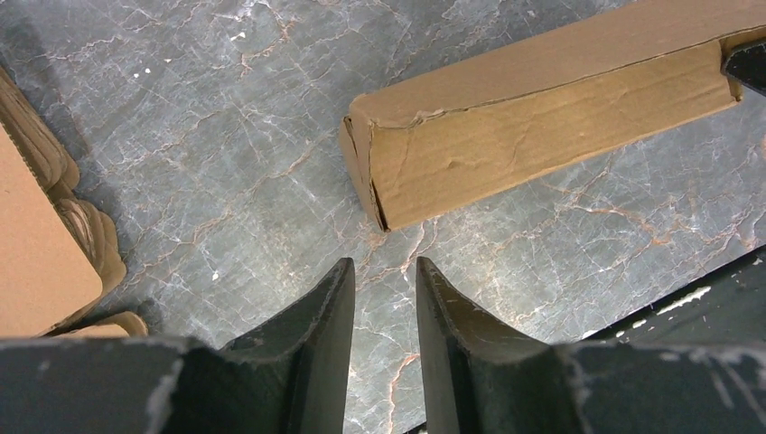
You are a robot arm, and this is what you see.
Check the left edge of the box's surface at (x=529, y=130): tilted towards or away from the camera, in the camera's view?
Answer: towards
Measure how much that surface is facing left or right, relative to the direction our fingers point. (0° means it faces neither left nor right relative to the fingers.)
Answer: right by 11 degrees
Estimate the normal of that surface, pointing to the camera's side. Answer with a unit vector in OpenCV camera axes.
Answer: x=0.14, y=0.19, z=-0.97
